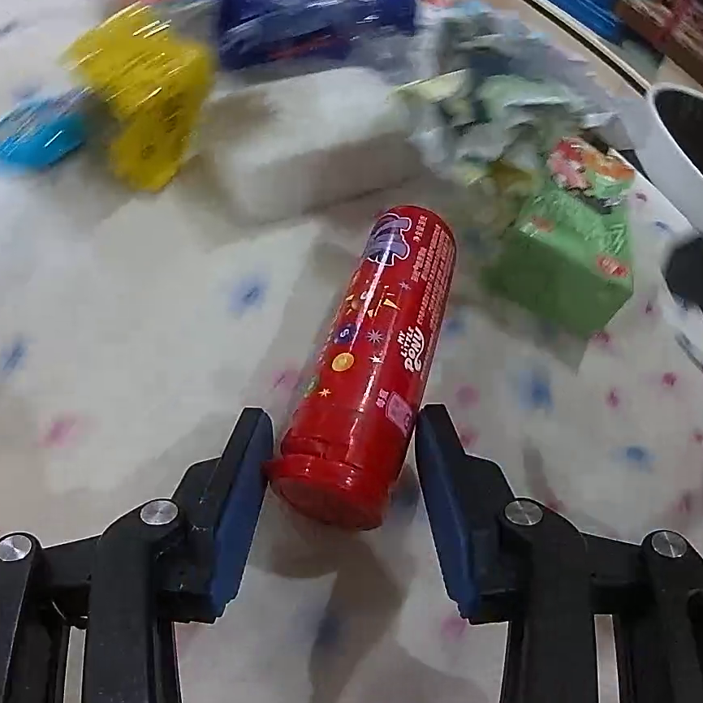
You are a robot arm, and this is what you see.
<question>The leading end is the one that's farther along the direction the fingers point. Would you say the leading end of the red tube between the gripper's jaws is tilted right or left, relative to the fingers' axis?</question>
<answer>Right.</answer>
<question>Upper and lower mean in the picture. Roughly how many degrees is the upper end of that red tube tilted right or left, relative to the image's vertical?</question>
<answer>Right by 19°.</answer>
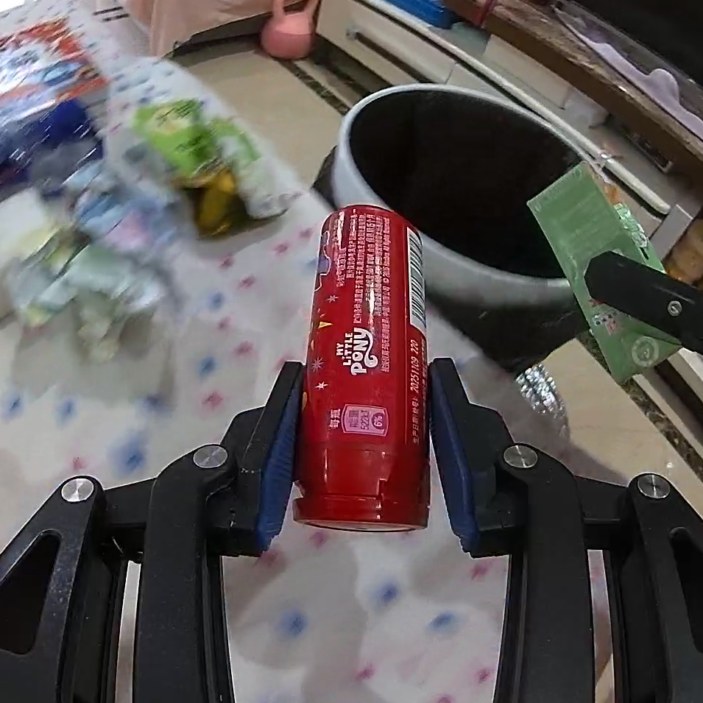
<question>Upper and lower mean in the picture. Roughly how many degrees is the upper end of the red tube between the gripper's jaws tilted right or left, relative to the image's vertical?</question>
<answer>Right by 3°.</answer>
